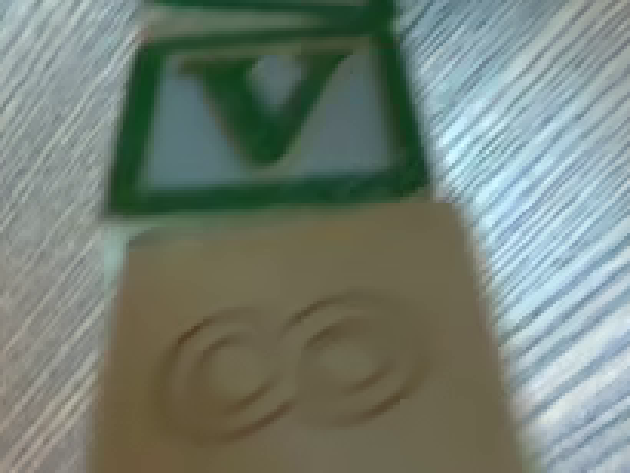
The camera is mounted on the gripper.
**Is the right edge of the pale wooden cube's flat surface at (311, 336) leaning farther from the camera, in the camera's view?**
Nope.

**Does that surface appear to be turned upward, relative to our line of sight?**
Yep.

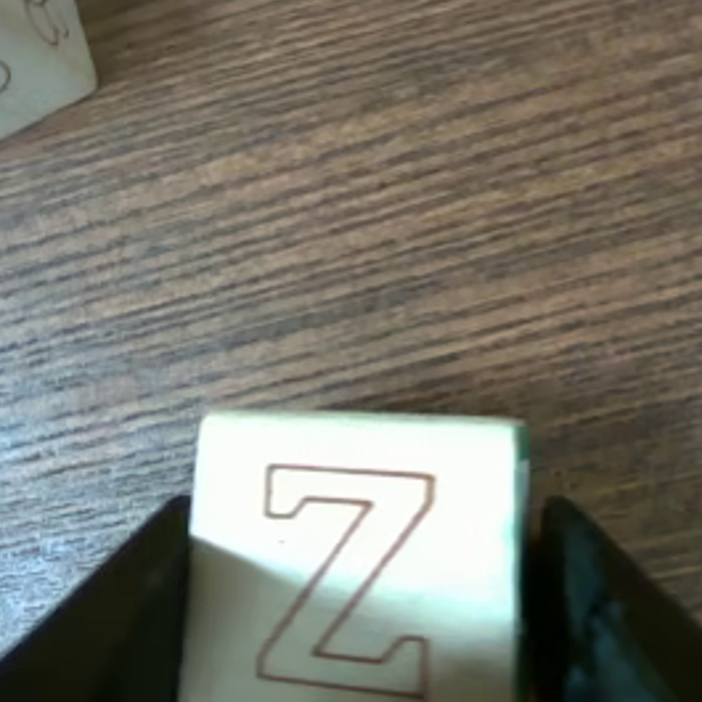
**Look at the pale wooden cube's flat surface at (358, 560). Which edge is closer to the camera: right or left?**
Right.

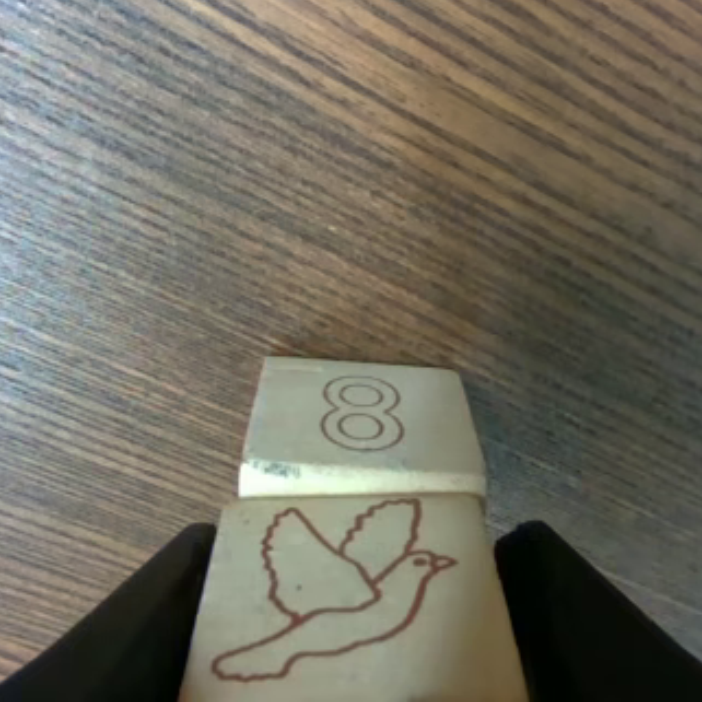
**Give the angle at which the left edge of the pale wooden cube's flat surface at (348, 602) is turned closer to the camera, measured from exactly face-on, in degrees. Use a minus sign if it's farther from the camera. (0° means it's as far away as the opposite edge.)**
0

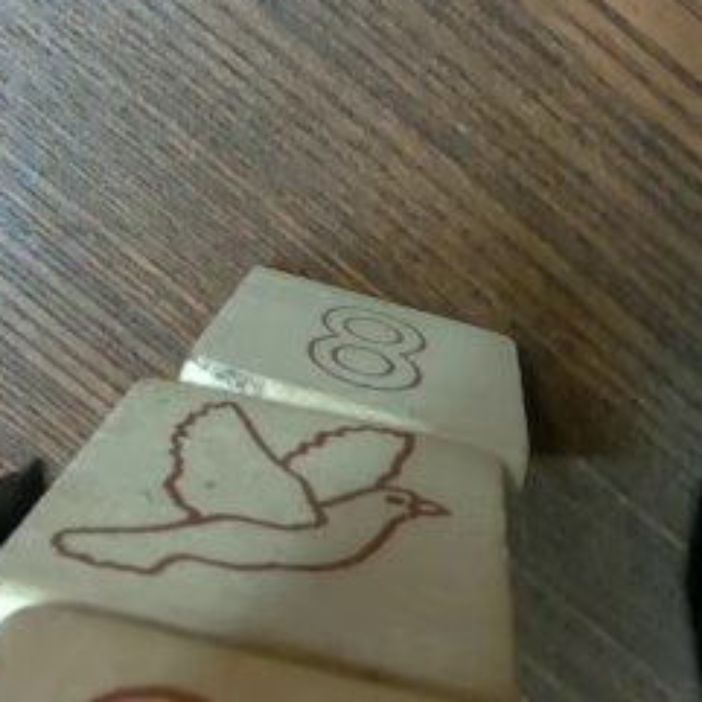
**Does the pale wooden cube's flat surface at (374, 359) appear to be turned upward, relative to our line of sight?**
Yep.

